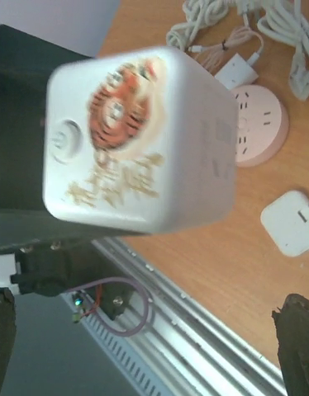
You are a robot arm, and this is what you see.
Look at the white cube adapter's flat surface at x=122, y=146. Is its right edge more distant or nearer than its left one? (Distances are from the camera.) nearer
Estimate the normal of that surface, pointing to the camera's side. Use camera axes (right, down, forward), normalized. x=-0.51, y=0.00, z=-0.86
